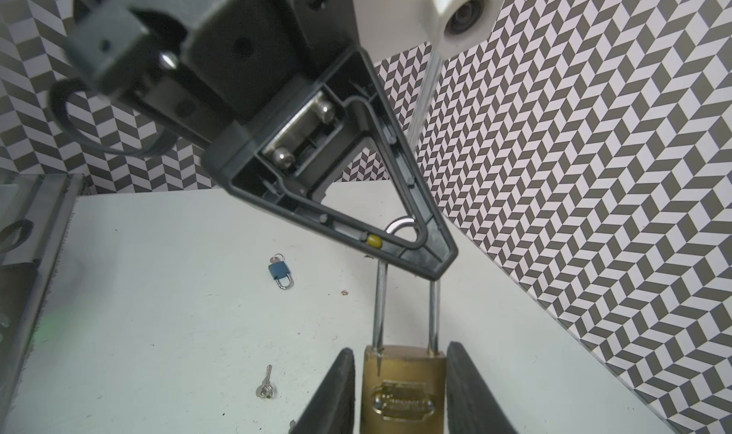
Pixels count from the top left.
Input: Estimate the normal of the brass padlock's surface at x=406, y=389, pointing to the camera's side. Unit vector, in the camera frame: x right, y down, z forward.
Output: x=0.02, y=-0.19, z=-0.98
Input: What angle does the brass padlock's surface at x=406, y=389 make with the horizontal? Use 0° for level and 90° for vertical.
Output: 45°
